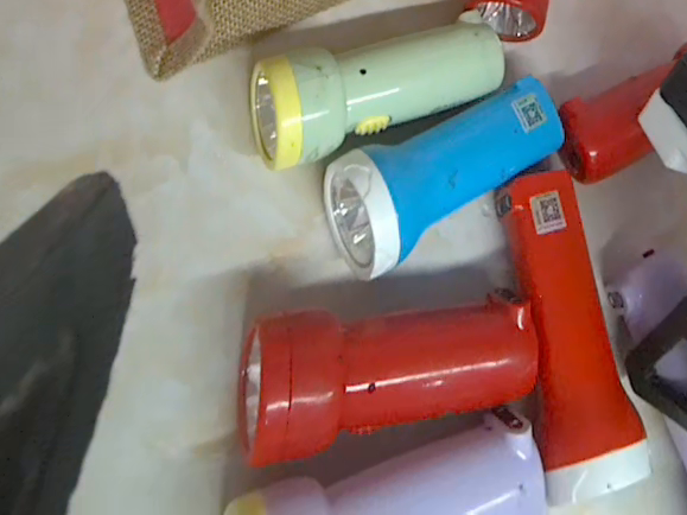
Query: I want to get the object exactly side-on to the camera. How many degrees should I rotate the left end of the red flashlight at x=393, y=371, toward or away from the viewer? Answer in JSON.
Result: {"turn": "away", "degrees": 23}
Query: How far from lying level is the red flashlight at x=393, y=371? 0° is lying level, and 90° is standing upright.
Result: 5°.
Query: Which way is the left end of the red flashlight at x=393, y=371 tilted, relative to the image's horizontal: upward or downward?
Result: Down.
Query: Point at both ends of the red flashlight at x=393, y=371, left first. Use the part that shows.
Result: x=239, y=406 and x=537, y=339
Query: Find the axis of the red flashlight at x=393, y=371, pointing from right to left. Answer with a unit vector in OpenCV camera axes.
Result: [-0.94, 0.07, -0.34]
